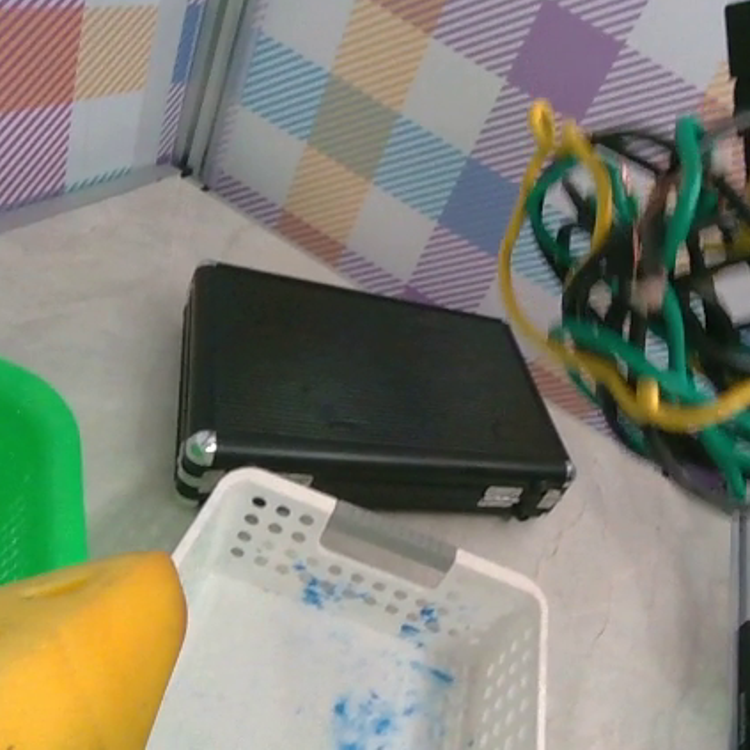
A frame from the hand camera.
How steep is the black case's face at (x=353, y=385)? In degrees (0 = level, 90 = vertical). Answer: 1 deg
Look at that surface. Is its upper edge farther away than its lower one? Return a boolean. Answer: true
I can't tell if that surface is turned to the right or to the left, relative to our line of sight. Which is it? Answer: to the right
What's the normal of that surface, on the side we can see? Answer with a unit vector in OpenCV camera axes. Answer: x=0.33, y=-0.70, z=-0.63
